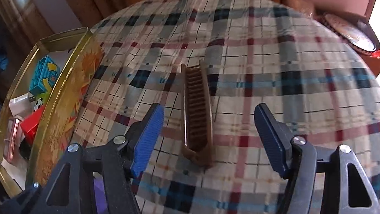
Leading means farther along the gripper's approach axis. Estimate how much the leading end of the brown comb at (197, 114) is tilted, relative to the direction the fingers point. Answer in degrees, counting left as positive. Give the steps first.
Ends: upper (194, 61); lower (200, 167)
Axis, lower to upper (right, down, forward): [-0.02, -0.89, 0.46]
Fingers: [0.10, -0.50, 0.86]
Result: 5

